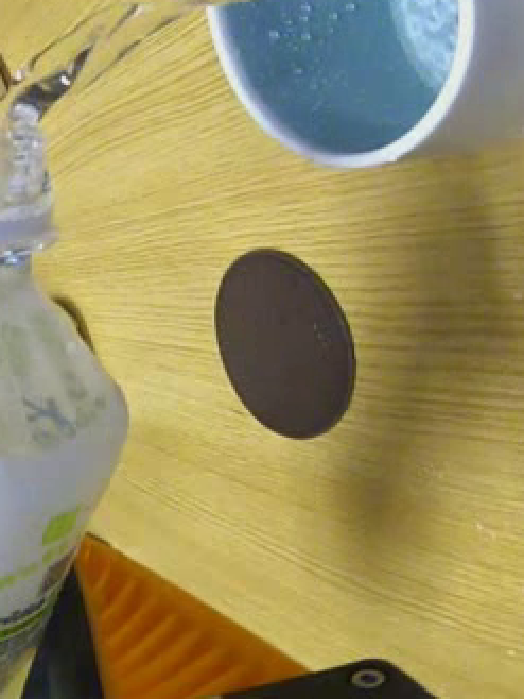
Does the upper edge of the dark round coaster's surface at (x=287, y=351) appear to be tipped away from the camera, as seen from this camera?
nope
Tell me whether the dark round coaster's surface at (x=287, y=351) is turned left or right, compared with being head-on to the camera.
left
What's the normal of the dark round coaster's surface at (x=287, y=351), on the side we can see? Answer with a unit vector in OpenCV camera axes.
x=-0.70, y=0.30, z=-0.65
